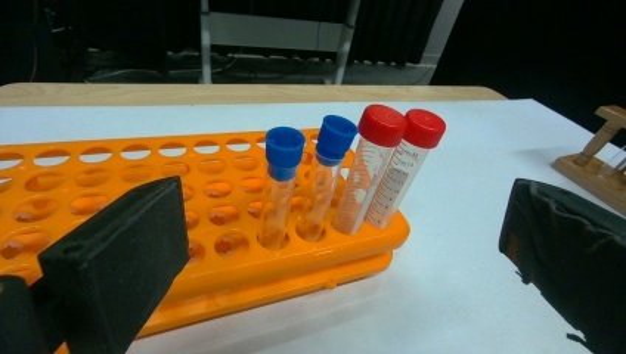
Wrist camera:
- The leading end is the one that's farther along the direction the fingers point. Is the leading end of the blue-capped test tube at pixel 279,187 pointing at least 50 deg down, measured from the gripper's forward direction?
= Yes.
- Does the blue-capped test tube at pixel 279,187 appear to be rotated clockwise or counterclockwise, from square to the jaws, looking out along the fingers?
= Clockwise.
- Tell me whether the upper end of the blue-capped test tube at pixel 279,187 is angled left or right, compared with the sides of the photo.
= Right.
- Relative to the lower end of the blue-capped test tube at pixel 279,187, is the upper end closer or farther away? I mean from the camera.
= Closer.
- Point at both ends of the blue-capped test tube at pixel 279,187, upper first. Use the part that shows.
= 287,127 and 270,248
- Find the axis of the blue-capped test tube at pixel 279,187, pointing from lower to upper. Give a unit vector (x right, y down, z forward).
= (0.17, -0.70, -0.69)
